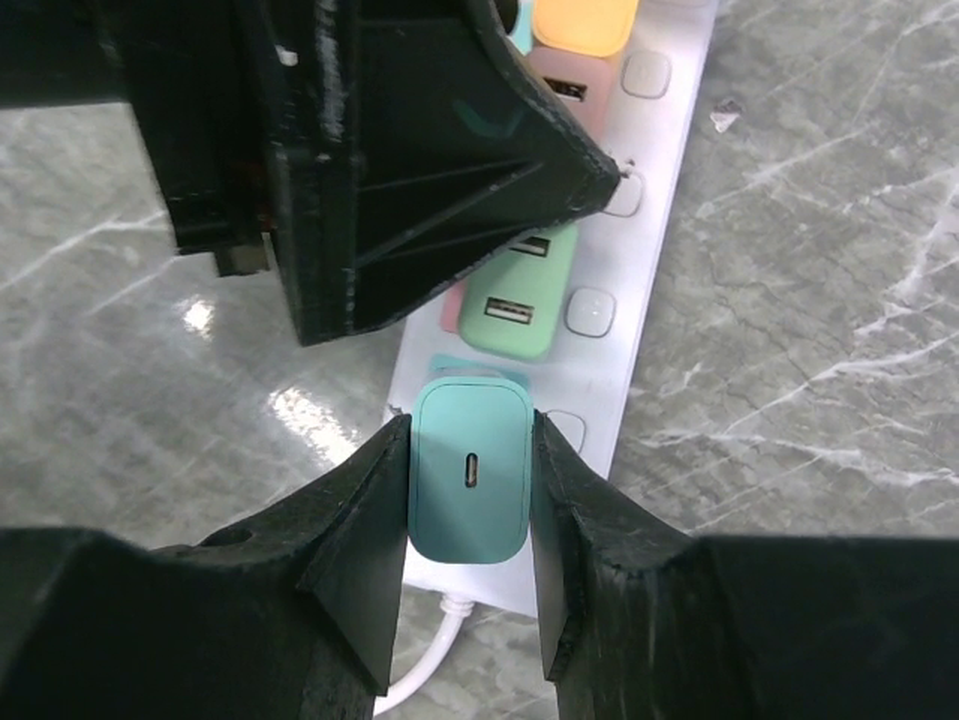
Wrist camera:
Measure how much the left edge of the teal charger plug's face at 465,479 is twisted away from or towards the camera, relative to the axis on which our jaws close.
towards by 5 degrees
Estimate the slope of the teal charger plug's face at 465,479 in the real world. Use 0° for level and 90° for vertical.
8 degrees
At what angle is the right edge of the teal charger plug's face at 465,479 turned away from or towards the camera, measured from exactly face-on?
away by 2 degrees
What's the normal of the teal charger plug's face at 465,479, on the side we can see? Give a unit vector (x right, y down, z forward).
(0.06, -0.02, -1.00)
